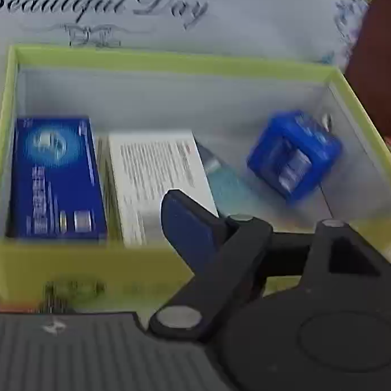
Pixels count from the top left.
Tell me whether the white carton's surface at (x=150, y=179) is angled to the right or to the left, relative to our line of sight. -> right
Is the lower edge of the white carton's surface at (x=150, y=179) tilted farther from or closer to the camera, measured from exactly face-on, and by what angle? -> closer by 37 degrees
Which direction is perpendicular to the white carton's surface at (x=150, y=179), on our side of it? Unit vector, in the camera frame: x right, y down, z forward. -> (0.26, -0.56, -0.79)
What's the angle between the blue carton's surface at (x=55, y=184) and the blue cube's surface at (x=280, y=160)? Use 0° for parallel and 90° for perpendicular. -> 69 degrees
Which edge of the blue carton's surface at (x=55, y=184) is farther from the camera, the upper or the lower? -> upper
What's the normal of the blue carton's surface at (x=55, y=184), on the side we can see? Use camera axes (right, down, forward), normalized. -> (0.25, -0.59, -0.77)
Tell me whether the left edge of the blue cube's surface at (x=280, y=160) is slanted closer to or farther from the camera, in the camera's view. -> farther
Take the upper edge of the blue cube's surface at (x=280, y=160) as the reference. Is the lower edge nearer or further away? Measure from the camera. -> further away
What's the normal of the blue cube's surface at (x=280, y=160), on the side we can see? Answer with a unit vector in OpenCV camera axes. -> (-0.59, 0.18, -0.79)
